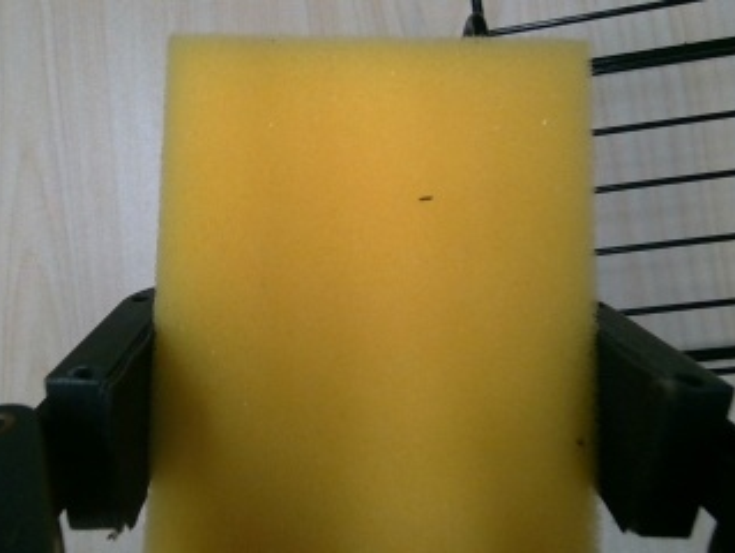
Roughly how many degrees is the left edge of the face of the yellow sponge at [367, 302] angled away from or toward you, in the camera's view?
toward by 6°
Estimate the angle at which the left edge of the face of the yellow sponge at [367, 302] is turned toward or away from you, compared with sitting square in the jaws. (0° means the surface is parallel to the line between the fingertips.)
away by 1°
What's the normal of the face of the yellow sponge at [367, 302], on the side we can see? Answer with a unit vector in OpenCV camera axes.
(0.10, -0.01, -1.00)
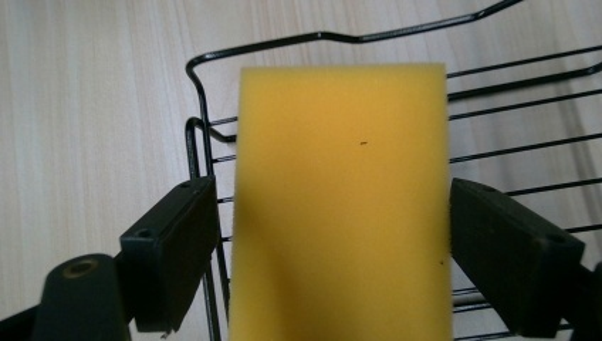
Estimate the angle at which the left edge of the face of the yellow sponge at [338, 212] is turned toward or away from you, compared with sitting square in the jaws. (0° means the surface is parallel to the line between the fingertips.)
away by 5°
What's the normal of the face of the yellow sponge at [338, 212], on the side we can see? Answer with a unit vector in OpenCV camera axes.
(-0.08, -0.11, -0.99)
